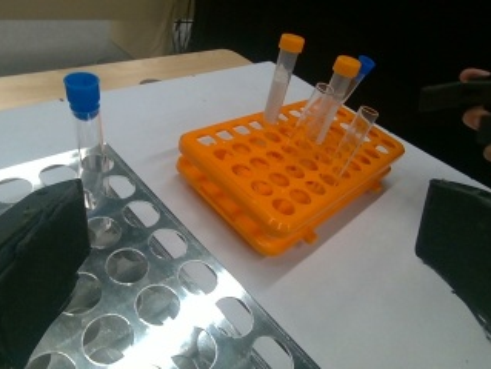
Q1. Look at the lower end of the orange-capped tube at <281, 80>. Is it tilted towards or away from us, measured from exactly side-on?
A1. Away from us.

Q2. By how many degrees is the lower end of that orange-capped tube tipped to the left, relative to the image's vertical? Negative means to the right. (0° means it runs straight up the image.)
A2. 16

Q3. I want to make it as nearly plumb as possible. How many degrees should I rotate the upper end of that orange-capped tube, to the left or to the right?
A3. Turn it to the right by 6°.

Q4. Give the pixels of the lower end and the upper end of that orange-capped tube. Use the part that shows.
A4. <268, 123> and <294, 34>

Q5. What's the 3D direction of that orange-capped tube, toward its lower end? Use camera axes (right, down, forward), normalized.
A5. x=-0.22, y=0.80, z=0.56

